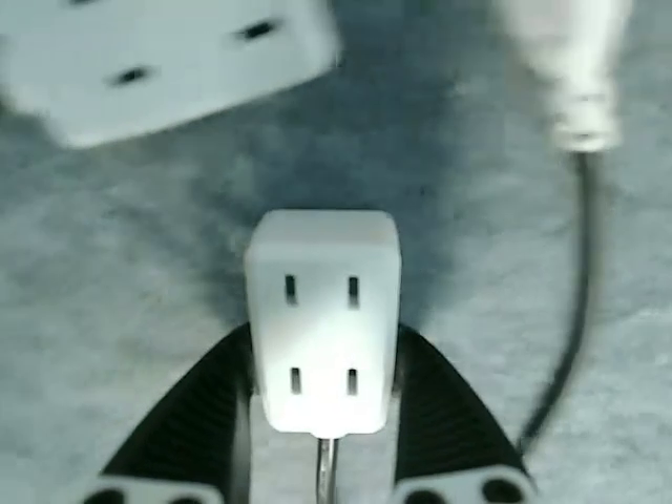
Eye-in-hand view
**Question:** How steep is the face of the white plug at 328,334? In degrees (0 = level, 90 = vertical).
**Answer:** 0 degrees.

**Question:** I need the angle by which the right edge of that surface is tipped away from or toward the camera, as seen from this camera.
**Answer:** Toward by 4 degrees.

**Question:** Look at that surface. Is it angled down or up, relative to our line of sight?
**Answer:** Down.

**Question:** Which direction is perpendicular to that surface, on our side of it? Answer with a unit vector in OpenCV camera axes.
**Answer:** x=-0.05, y=0.44, z=-0.89

